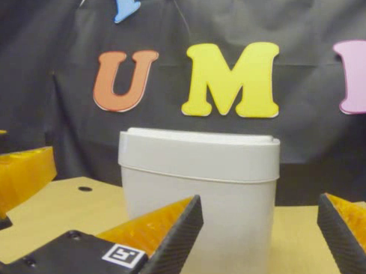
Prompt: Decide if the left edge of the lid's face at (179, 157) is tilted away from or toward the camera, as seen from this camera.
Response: away

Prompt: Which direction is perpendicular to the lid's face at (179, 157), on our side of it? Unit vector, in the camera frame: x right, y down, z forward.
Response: (-0.37, 0.02, -0.93)

